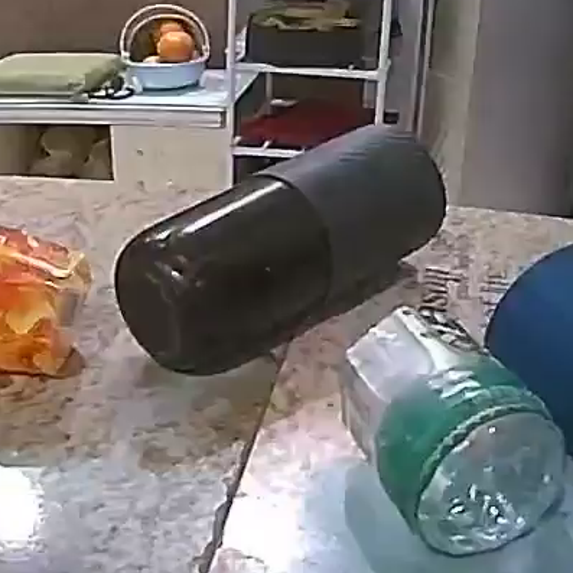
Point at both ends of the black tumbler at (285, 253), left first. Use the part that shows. (134, 337) and (439, 172)
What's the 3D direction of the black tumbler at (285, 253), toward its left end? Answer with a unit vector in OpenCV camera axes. x=-0.74, y=0.42, z=-0.53
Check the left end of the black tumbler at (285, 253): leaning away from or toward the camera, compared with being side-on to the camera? Toward the camera
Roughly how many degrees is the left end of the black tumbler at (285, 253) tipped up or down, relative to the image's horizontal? 28° down
